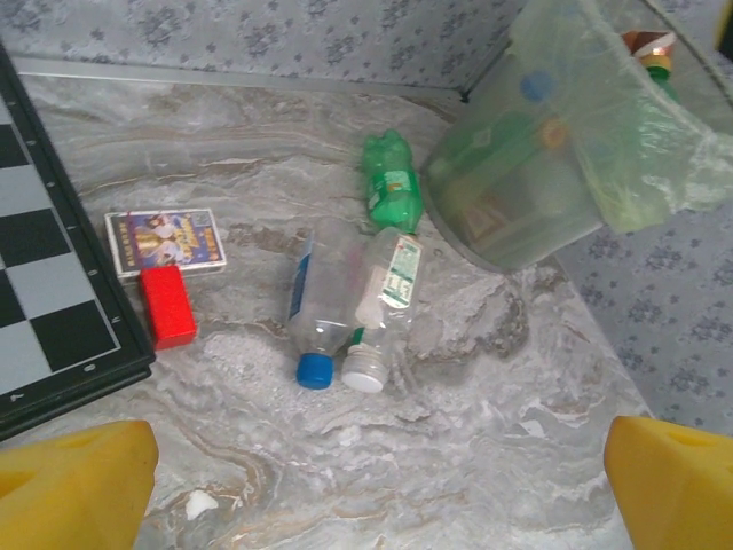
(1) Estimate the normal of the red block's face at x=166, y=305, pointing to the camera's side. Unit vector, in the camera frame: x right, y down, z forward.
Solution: (0.46, -0.46, -0.76)
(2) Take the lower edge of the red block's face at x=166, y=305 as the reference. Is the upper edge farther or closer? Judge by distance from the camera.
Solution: farther
